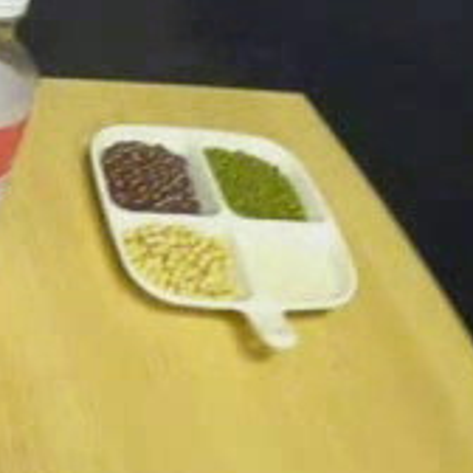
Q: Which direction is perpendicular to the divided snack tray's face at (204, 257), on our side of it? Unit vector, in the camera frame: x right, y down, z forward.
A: (0.37, -0.68, -0.63)
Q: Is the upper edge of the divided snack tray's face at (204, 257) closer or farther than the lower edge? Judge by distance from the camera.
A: Farther.
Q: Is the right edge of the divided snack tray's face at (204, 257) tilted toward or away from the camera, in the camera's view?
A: Away.
